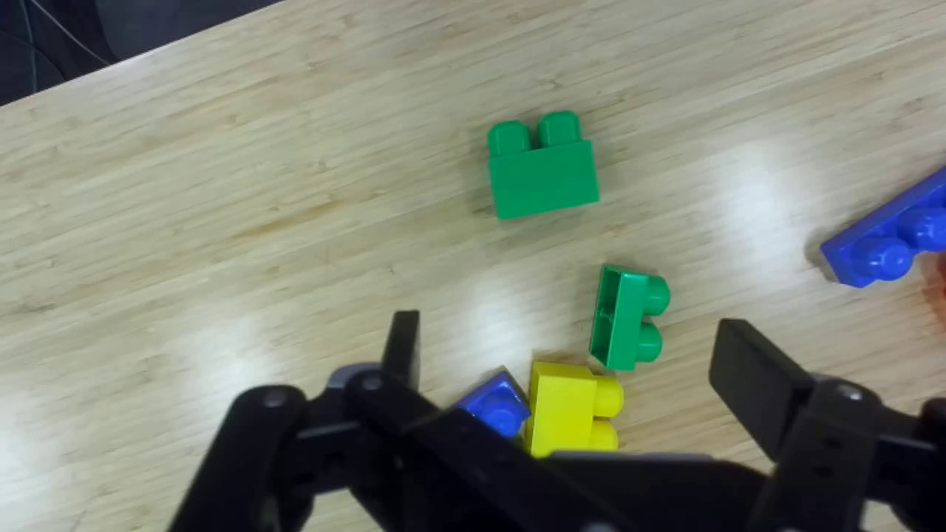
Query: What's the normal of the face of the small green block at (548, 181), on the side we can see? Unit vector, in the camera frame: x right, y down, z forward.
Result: [0.09, 0.18, -0.98]
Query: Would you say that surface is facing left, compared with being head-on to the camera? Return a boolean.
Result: False
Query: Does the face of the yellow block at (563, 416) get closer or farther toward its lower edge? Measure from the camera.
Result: Farther.
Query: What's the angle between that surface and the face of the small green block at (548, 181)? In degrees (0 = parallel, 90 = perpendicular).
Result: 6°.
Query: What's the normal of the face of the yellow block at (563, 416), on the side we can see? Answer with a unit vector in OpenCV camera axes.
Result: [-0.02, 0.20, -0.98]
